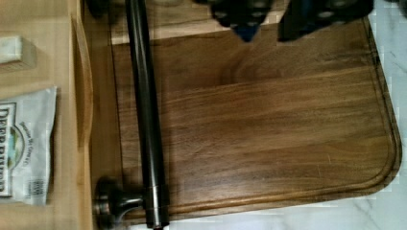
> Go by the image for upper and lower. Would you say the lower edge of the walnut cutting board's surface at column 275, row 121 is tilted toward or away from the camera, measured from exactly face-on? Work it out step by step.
Normal (right, down, forward): x=-0.05, y=-0.21, z=-0.98
Result: Toward.
